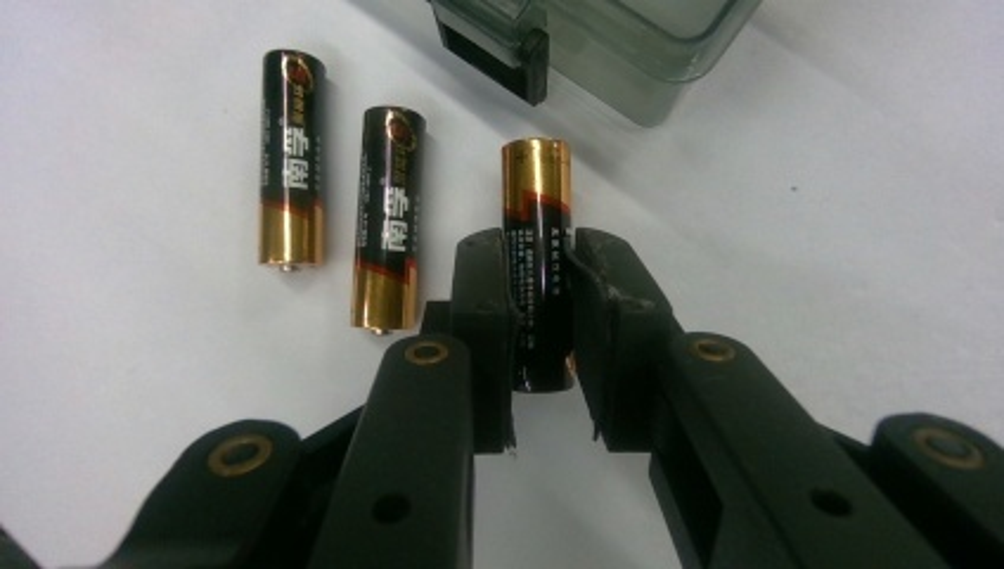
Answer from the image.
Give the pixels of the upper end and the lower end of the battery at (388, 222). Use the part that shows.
(394, 106) and (382, 333)
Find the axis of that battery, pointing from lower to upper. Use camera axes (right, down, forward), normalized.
[0.05, -1.00, 0.00]
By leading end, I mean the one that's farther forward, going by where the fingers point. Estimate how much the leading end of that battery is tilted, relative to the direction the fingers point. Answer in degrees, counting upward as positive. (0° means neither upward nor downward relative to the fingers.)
73
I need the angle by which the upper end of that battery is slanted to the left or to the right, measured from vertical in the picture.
right by 3 deg
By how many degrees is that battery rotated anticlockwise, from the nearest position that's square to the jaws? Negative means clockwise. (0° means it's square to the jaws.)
-3
